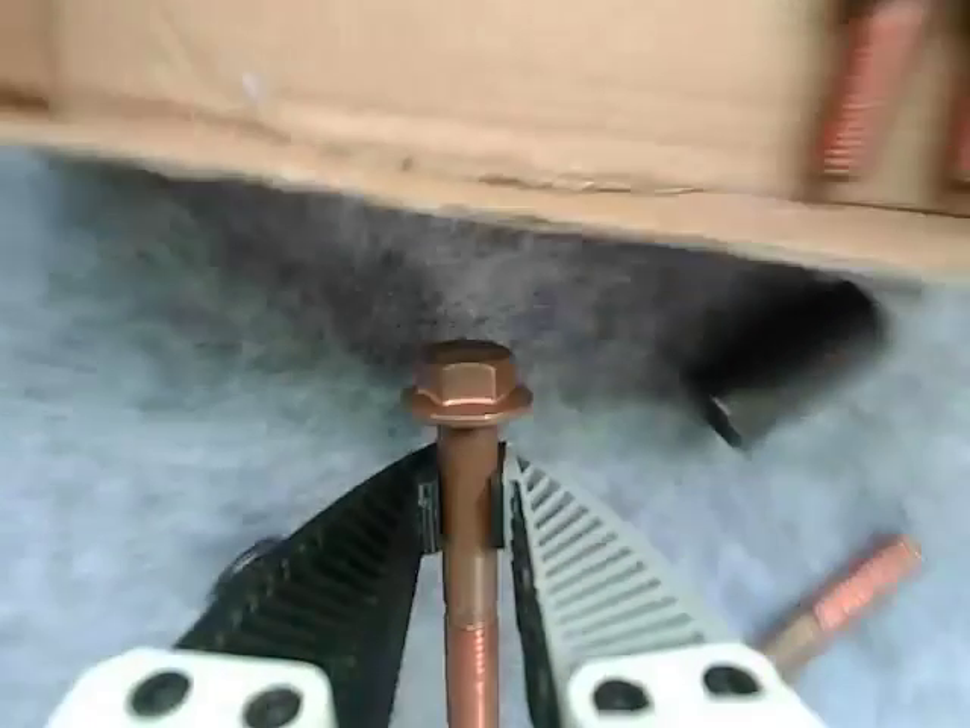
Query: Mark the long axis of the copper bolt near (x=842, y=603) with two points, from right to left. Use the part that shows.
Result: (x=914, y=542) and (x=771, y=663)
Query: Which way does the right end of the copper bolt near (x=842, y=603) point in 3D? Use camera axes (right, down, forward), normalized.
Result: x=0.73, y=-0.67, z=-0.08
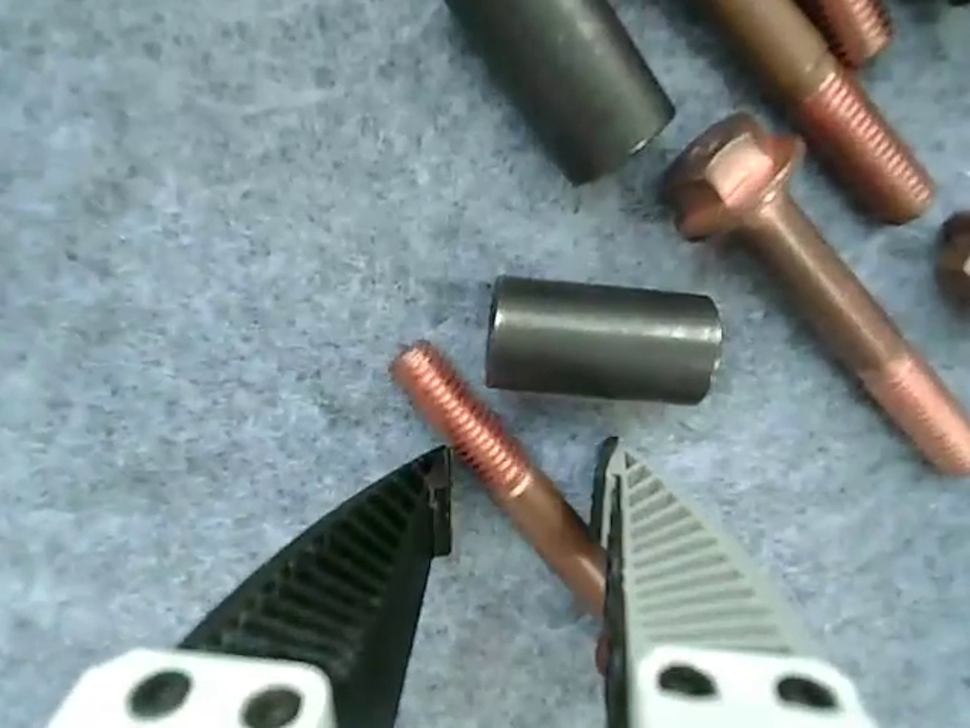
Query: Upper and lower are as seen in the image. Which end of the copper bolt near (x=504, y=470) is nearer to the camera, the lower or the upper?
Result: The upper end.
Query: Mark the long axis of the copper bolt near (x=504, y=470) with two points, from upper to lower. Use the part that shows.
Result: (x=401, y=348) and (x=615, y=601)
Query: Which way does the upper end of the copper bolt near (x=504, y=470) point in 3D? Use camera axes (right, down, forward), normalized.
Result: x=-0.63, y=-0.76, z=-0.19
